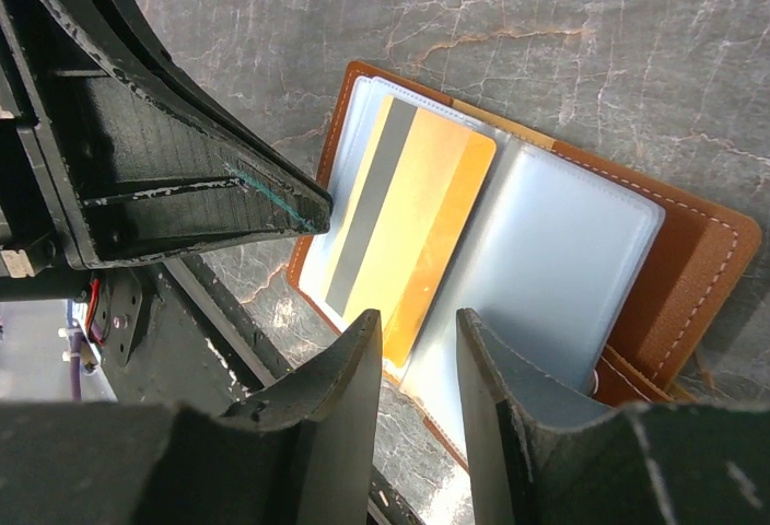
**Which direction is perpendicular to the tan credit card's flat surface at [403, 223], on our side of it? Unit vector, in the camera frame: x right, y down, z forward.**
[-0.72, 0.01, -0.69]

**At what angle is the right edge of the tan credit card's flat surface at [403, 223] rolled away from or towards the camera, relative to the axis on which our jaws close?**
41° towards.

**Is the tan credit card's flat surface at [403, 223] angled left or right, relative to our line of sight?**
Left.

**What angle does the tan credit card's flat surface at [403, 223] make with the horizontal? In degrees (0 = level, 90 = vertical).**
4°.

